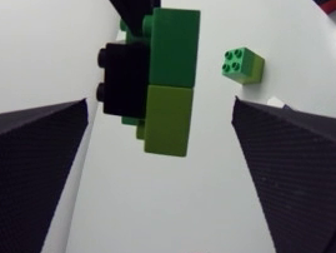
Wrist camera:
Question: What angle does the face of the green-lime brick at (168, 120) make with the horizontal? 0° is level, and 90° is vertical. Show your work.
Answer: Normal (right, down, forward): [-0.04, 0.39, -0.92]
Up: [-0.80, -0.27, -0.53]
Result: 65 degrees

